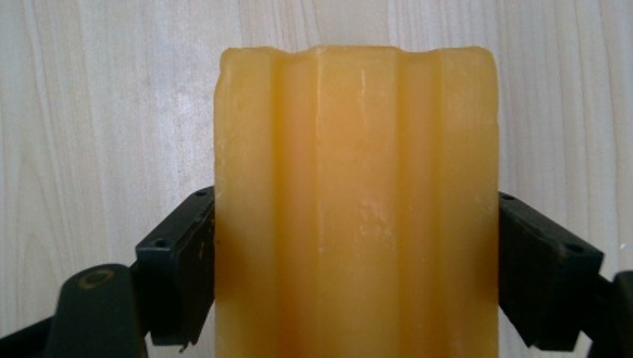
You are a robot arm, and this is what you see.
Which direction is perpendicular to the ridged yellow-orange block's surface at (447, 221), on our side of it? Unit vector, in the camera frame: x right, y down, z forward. (-0.01, 0.02, -1.00)
